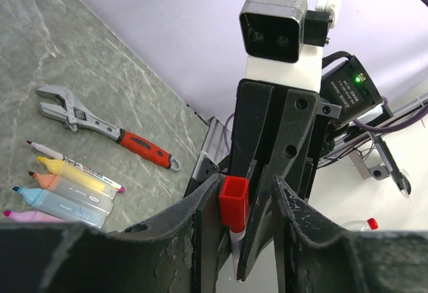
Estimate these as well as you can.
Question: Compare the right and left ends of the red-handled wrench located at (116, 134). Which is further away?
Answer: Right.

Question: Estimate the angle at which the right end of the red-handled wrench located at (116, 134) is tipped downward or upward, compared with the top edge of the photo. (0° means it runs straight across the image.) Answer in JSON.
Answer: {"direction": "down", "degrees": 27}

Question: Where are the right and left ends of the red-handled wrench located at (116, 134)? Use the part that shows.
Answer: (181, 167) and (34, 93)

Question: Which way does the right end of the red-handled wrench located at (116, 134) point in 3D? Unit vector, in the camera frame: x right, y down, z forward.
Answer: x=0.70, y=0.45, z=0.55

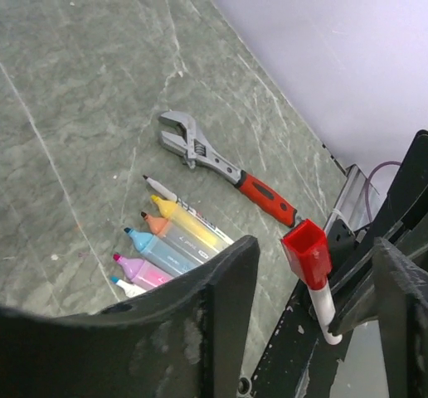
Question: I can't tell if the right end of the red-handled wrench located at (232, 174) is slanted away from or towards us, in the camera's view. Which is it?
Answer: Away.

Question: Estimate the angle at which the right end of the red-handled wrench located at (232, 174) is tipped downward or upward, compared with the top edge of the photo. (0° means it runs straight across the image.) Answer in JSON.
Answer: {"direction": "down", "degrees": 35}

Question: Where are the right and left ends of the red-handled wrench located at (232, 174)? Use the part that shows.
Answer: (300, 222) and (156, 120)

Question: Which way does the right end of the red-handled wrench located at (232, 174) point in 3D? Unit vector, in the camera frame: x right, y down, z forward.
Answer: x=0.79, y=0.53, z=0.31

